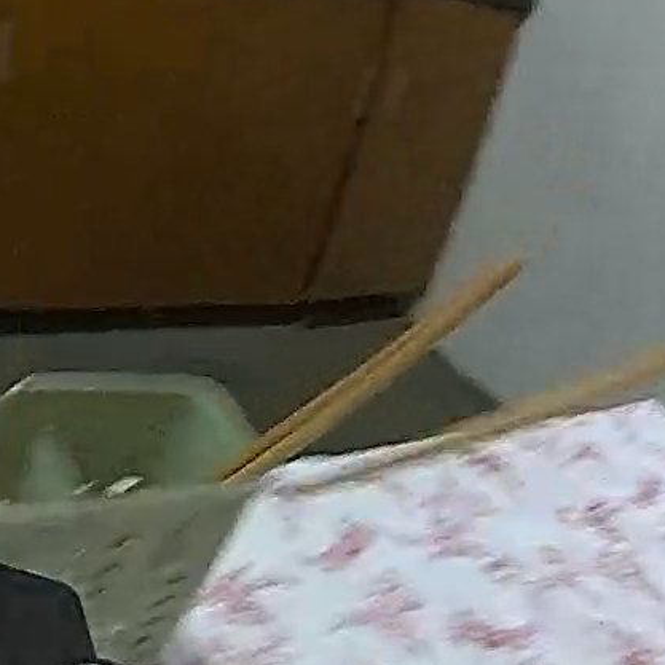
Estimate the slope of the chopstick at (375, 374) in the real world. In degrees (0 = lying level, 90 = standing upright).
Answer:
63°
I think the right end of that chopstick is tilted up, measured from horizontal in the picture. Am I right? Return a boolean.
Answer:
true
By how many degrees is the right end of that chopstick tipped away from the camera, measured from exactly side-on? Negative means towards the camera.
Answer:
-23
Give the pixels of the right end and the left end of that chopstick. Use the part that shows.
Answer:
(520, 258) and (223, 483)
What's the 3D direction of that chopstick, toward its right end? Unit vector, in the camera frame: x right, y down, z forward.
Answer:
[0.73, -0.56, -0.39]
